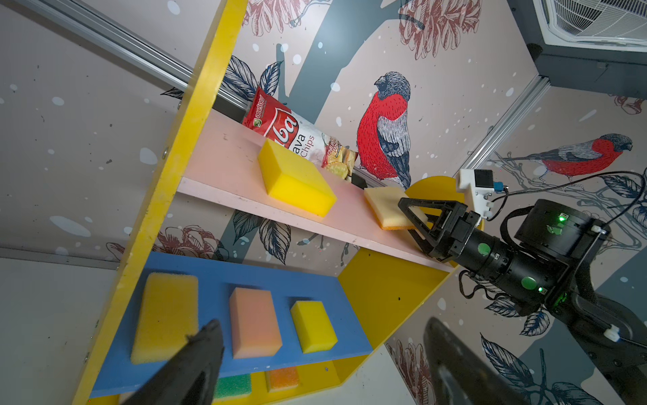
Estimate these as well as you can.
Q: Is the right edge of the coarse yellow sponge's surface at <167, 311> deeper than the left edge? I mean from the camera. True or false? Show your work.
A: Normal (right, down, forward): (0.54, -0.77, -0.35)
Result: True.
